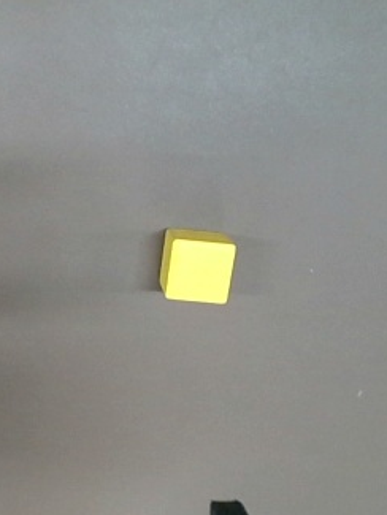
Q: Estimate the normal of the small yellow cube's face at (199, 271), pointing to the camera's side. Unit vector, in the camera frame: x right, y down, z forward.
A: x=0.09, y=0.23, z=-0.97
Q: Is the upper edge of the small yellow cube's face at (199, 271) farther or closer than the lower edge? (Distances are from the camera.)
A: Closer
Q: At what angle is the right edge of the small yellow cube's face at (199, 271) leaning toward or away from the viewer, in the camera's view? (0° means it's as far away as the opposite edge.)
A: Away from the viewer by 6 degrees
